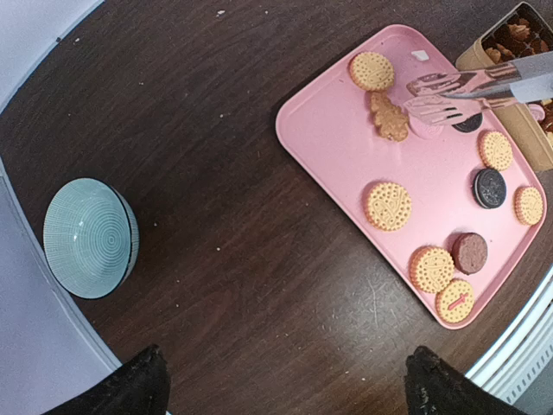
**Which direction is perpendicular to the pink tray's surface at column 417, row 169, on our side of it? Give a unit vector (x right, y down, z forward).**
[-0.02, -0.06, -1.00]

